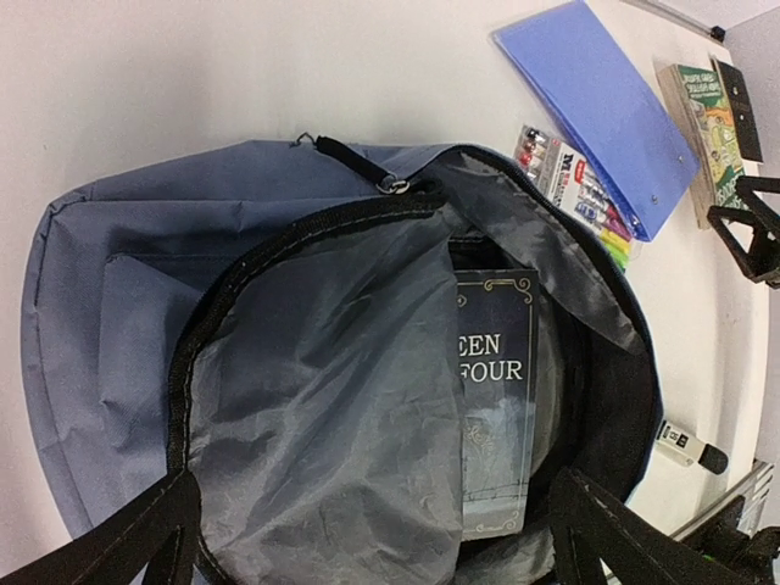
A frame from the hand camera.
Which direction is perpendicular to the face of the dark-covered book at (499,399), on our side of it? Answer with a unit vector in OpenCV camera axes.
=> x=0.04, y=0.04, z=-1.00
